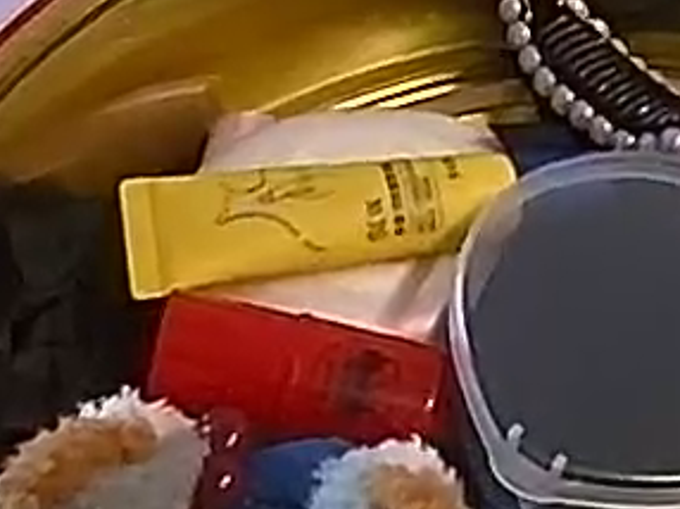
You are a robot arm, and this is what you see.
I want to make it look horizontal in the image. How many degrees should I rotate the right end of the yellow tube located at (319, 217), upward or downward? Turn it down by 7 degrees
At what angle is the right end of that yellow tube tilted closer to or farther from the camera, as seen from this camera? Farther by 5 degrees
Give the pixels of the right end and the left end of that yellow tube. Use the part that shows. (515, 196) and (124, 242)
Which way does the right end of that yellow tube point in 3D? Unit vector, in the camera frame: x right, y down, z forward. (0.99, -0.11, 0.09)
